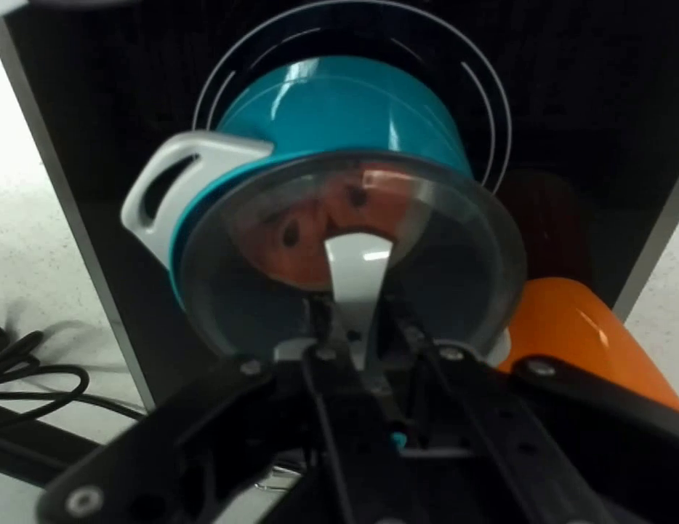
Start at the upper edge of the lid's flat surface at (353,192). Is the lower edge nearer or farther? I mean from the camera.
farther

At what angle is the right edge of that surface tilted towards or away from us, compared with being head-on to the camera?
2 degrees away from us

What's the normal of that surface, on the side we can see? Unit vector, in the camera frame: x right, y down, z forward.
x=0.00, y=0.62, z=-0.79

